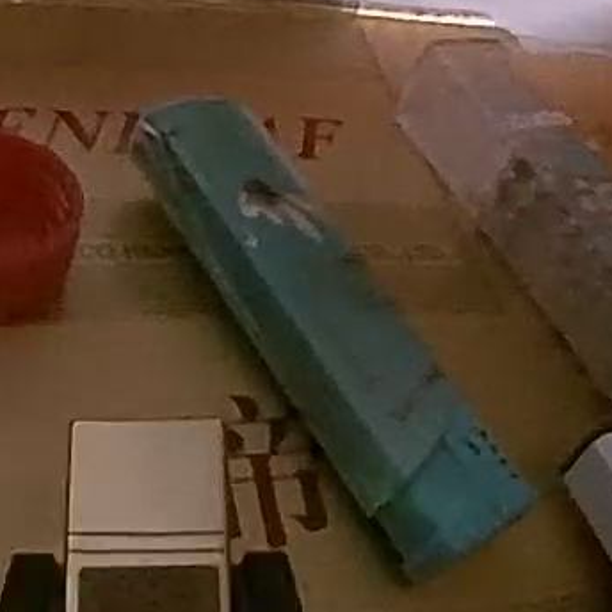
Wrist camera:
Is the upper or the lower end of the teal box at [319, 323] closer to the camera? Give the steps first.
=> Ends: lower [471, 549]; upper [163, 99]
Axis, upper to lower (right, down, forward): (0.53, 0.77, -0.36)
Result: Lower
